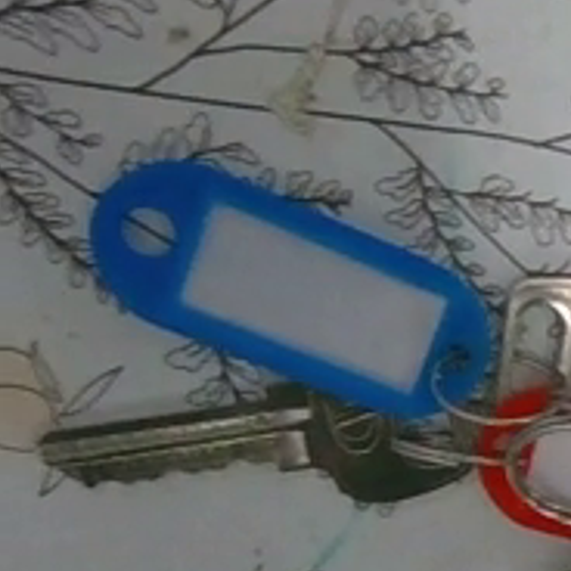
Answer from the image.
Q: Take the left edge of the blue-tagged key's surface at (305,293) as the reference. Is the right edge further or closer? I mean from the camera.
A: Closer
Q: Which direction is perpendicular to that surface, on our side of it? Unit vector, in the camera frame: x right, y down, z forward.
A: (-0.15, -0.05, -0.99)
